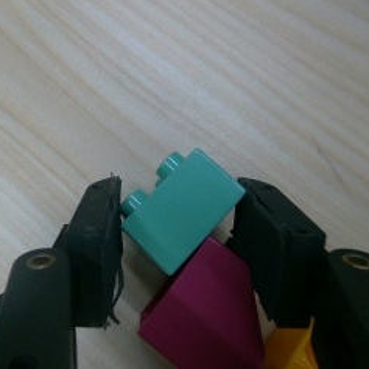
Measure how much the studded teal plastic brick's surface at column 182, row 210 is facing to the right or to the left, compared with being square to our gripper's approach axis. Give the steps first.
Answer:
Normal (right, down, forward): (0.08, -0.18, -0.98)
Fingers: (-0.10, -0.32, 0.94)
Result: To the left by 2°
